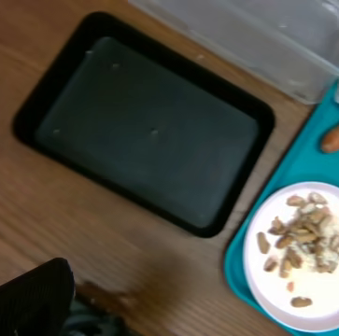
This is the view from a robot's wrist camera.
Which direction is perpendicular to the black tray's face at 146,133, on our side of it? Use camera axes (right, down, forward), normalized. x=0.00, y=-0.13, z=-0.99
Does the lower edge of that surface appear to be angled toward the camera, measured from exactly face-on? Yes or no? Yes
